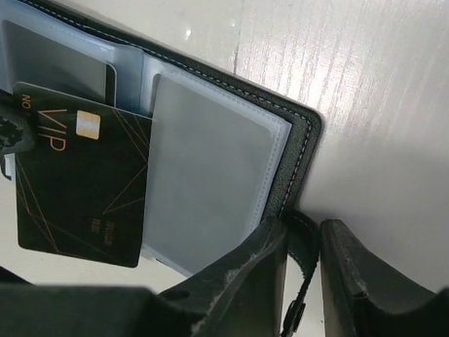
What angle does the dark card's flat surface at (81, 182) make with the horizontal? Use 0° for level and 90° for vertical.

26 deg

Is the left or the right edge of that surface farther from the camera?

left

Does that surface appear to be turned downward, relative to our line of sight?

yes

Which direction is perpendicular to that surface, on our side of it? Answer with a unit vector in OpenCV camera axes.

x=-0.10, y=0.47, z=-0.88

